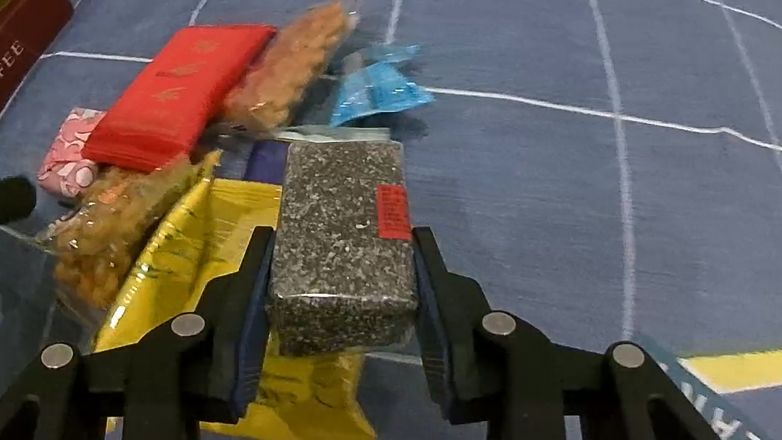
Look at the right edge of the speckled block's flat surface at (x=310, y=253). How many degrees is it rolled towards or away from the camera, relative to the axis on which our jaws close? Away by 1 degree.
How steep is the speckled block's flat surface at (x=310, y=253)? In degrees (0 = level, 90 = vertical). 19 degrees.
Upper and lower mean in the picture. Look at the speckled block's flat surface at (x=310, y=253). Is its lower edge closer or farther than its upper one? Closer.
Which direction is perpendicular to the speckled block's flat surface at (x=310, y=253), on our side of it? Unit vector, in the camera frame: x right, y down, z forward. (0.10, -0.63, -0.77)
